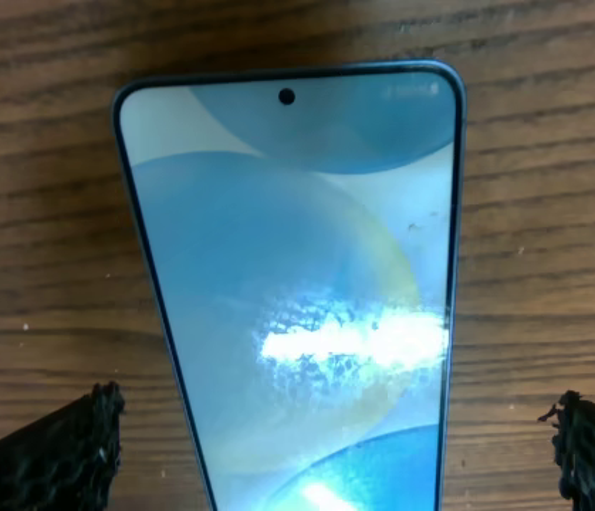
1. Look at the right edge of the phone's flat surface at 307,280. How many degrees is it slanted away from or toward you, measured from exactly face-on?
2° toward.
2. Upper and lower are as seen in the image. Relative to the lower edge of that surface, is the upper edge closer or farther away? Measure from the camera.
Closer.
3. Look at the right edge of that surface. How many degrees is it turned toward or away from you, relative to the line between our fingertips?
3° away.
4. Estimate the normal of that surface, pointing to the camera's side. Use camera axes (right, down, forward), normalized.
[-0.05, 0.42, -0.91]
